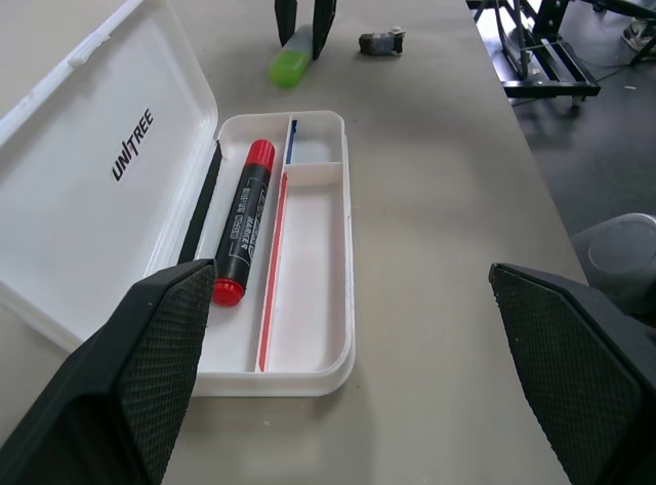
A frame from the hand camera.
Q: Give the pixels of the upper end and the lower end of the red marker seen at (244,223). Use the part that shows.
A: (264,139) and (224,306)
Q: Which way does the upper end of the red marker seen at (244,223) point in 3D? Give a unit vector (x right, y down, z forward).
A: x=0.04, y=-0.74, z=0.67
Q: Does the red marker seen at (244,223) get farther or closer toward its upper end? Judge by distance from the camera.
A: Farther
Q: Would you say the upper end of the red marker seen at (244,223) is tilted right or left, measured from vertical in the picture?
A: Right
